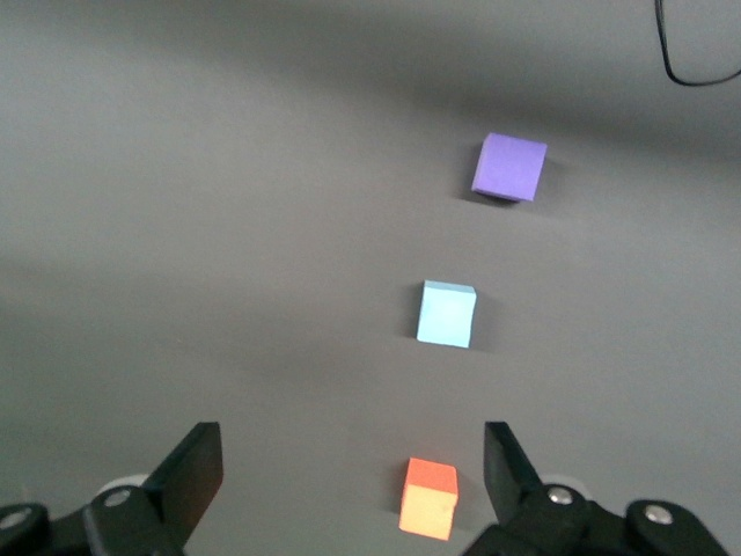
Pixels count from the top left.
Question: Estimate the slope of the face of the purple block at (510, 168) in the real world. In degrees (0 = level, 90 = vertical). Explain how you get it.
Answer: Normal (right, down, forward): [-0.15, 0.16, -0.98]
Up: [-0.13, 0.14, -0.98]
Result: 2°

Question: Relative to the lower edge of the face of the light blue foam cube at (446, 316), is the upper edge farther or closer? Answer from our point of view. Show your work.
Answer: Normal (right, down, forward): [-0.14, 0.15, -0.98]
Result: Closer

